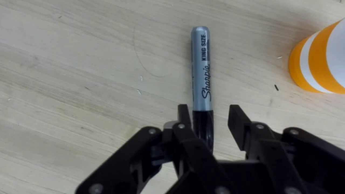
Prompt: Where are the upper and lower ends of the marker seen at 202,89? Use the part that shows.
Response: 200,26 and 204,151

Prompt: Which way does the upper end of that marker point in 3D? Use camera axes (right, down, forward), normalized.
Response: [-0.03, -1.00, 0.03]

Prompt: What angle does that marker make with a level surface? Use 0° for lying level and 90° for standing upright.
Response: 2°

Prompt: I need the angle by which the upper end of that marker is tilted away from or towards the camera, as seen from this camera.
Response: away by 4°

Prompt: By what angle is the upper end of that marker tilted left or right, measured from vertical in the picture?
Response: left by 2°

